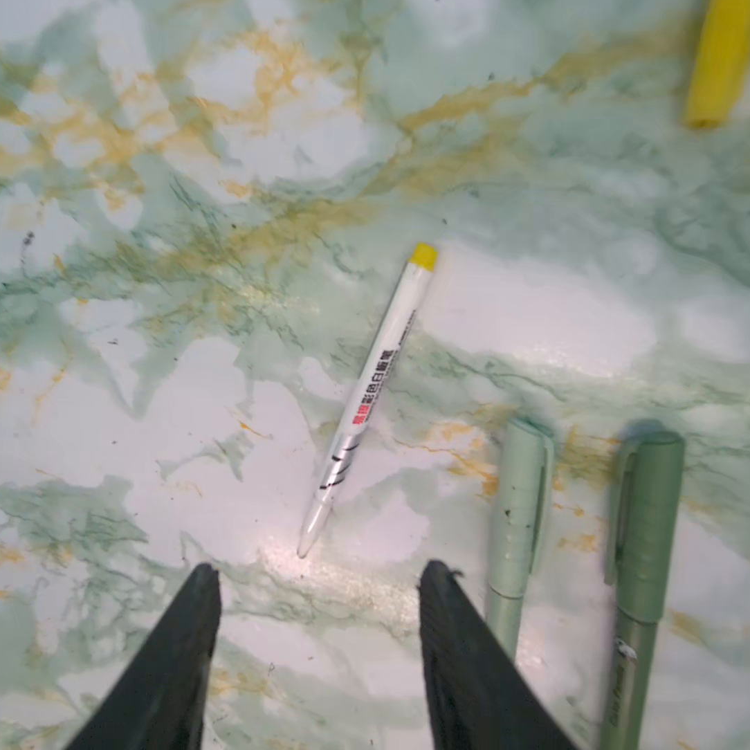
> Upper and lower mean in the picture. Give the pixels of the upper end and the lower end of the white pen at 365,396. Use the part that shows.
428,245 and 298,556
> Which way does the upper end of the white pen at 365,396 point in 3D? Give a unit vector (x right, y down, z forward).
[0.40, -0.88, -0.26]
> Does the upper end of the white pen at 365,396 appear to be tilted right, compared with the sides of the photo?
yep
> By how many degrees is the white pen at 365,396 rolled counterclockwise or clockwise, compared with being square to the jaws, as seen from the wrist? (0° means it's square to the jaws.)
clockwise by 22°
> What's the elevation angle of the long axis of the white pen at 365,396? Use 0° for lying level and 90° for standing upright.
1°
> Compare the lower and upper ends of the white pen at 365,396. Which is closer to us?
the upper end
